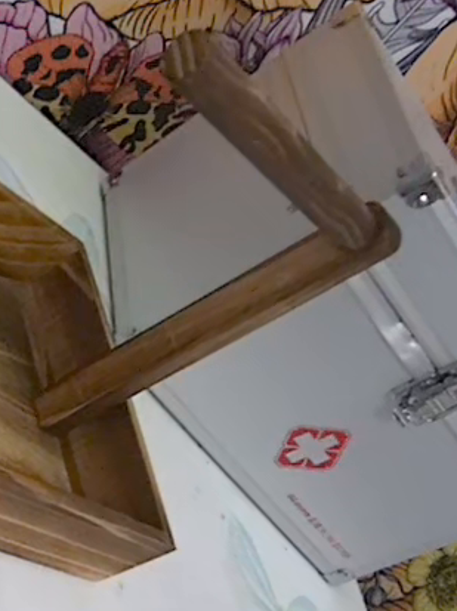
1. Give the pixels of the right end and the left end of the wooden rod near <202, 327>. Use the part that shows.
<393, 220> and <38, 420>
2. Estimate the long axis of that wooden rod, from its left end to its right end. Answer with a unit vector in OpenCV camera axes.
[0.86, -0.46, -0.23]
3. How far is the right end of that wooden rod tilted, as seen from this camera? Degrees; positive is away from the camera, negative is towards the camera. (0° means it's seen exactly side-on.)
-15
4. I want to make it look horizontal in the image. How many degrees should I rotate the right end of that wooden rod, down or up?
Turn it down by 29°.
